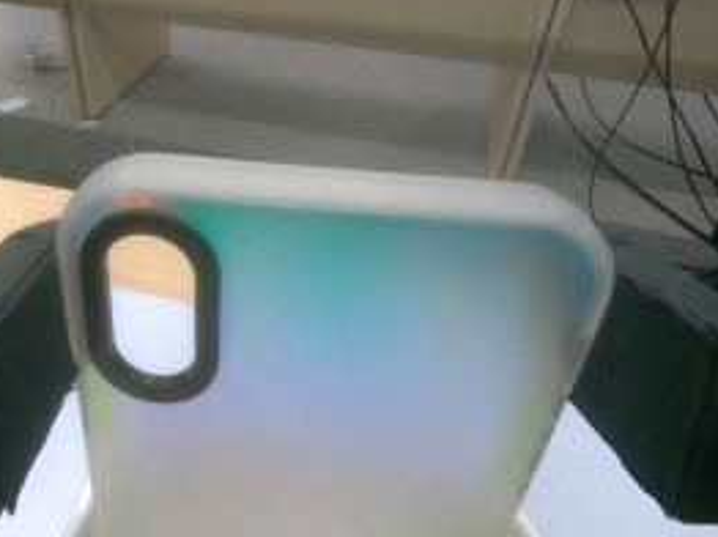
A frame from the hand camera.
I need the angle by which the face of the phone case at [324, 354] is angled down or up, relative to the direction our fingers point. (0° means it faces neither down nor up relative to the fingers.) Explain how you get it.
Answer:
Normal (right, down, forward): (0.10, 0.54, -0.84)
Fingers: (-0.16, -0.40, 0.90)
Result: 9 degrees down
